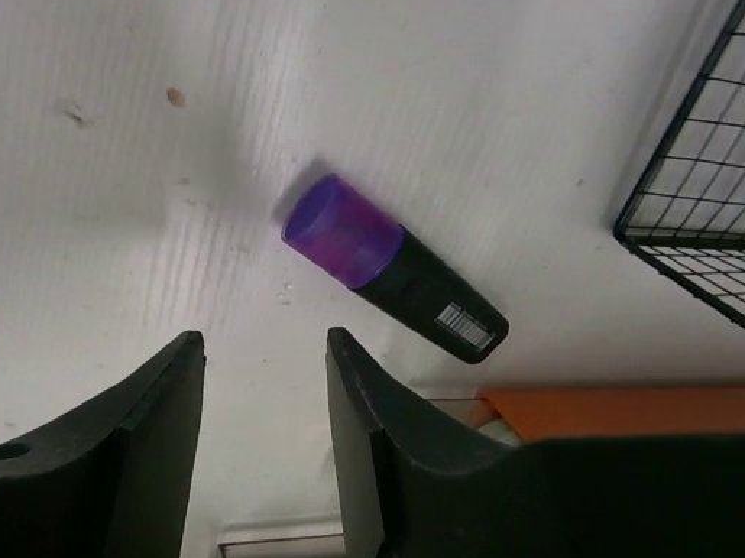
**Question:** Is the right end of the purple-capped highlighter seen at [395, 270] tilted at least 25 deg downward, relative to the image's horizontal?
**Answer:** yes

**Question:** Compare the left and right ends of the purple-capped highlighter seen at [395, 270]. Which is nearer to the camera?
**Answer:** left

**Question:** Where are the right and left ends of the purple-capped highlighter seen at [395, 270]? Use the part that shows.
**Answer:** [495, 348] and [301, 197]

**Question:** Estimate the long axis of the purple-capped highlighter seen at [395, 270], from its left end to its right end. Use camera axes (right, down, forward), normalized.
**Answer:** [0.63, 0.47, 0.62]

